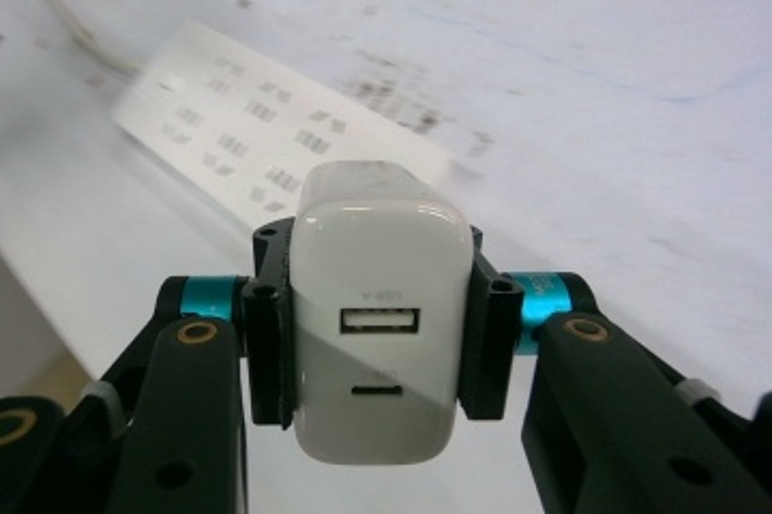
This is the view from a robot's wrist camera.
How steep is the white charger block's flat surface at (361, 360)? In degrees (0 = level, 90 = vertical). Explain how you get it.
Normal (right, down, forward): x=0.14, y=0.28, z=-0.95
Up: x=-0.20, y=-0.31, z=-0.93
Result: 40 degrees
